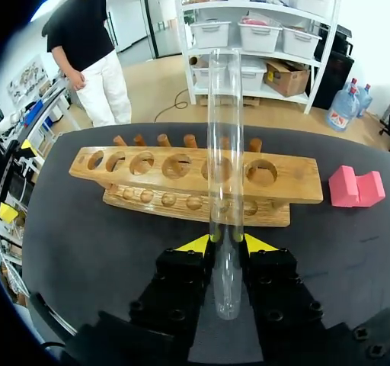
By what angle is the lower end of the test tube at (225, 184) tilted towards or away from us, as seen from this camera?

6 degrees away from us

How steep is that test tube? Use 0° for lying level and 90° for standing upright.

28 degrees

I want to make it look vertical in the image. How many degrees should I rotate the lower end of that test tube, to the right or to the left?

0 degrees

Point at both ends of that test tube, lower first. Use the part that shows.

(228, 319) and (226, 49)

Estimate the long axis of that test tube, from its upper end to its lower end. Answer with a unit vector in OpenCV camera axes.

(0.01, 1.00, 0.03)

